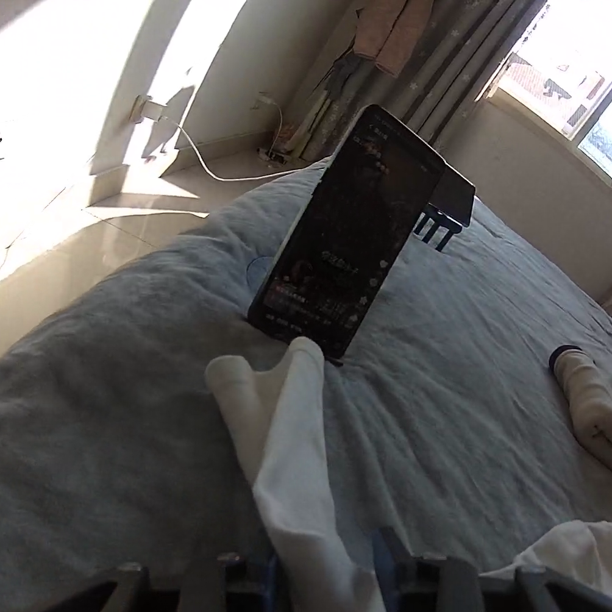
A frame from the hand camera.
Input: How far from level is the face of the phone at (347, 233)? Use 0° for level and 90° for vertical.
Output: 65 degrees
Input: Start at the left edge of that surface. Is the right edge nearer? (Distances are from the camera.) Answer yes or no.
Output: No
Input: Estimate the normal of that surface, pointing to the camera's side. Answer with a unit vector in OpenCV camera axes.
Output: x=0.40, y=0.24, z=-0.89
